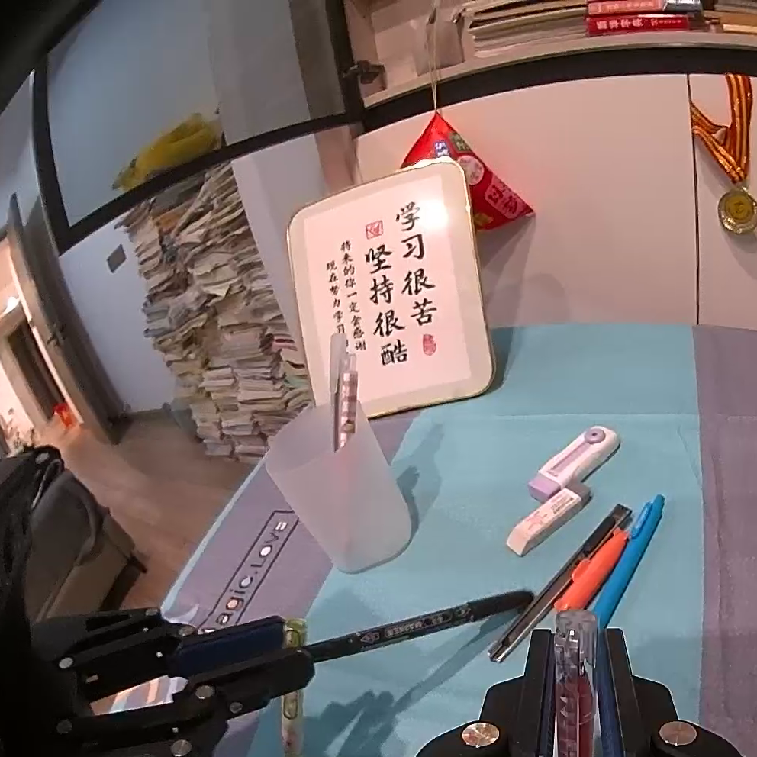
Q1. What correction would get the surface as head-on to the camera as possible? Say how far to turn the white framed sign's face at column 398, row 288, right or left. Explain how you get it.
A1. Normal (right, down, forward): (-0.37, 0.08, -0.92)
Result: Turn it right by 20 degrees.

